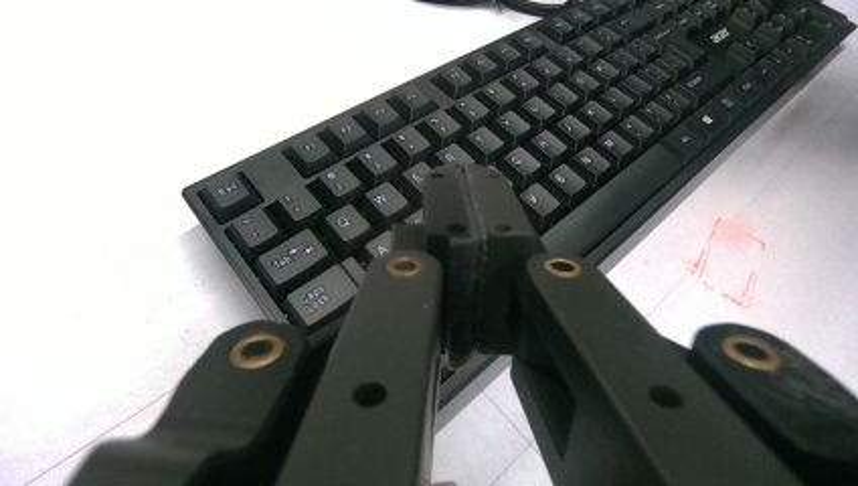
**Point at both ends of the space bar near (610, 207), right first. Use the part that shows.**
(672, 153) and (554, 256)

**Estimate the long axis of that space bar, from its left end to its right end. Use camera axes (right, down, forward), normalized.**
[0.74, -0.53, 0.42]

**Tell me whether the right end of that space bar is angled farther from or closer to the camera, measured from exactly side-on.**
farther

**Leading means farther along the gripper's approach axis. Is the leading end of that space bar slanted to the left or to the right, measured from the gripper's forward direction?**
right

